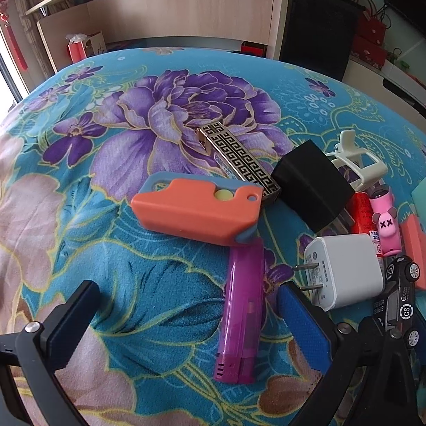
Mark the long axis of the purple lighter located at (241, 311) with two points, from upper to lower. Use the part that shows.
(245, 237) and (232, 383)

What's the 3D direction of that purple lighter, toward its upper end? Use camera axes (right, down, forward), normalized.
[0.09, -0.81, 0.57]

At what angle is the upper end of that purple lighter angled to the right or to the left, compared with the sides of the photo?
right by 5°

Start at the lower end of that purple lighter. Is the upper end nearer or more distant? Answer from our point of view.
more distant

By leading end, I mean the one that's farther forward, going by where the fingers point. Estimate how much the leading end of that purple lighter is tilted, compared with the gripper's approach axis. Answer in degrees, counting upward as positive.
42

